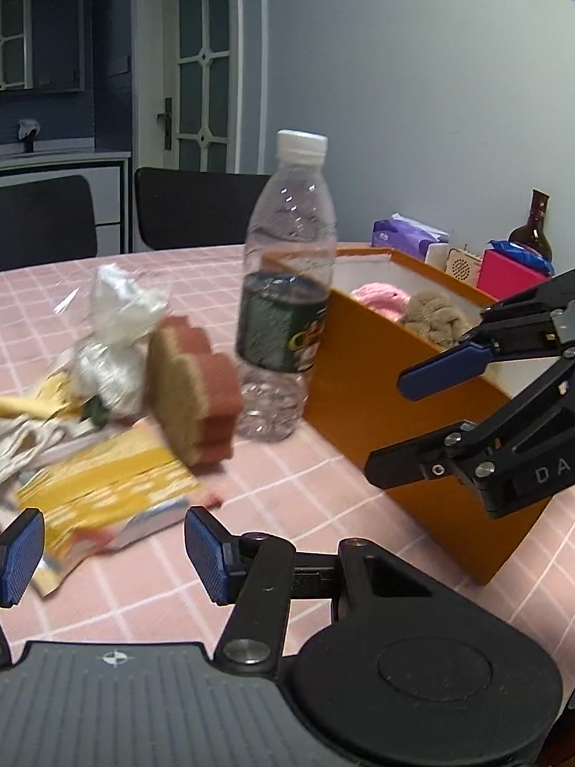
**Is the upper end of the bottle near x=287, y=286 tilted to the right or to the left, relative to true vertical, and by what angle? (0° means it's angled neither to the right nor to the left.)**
3 deg left

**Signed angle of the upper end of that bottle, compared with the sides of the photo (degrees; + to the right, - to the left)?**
6

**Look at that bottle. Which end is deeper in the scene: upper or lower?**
lower

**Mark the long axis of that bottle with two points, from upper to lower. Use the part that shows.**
x=297, y=131 and x=264, y=440

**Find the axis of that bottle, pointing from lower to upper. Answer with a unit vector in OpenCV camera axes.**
x=0.16, y=-0.90, z=-0.40

